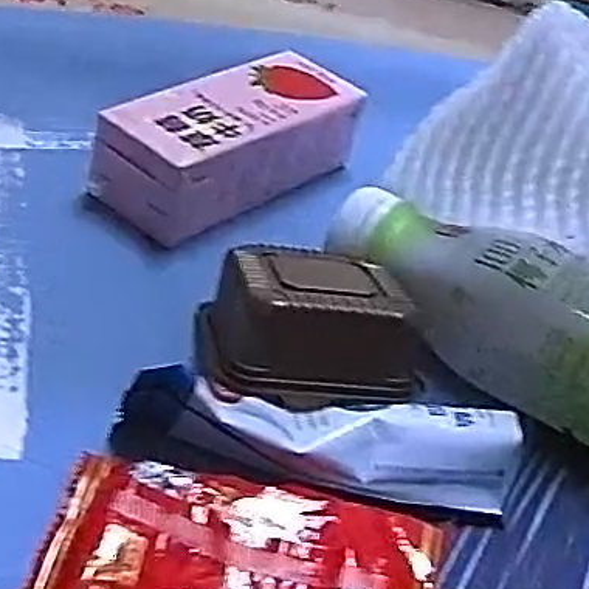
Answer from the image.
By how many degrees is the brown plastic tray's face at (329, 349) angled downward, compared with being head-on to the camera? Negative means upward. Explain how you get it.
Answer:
Normal (right, down, forward): [0.19, 0.15, -0.97]
Result: 12
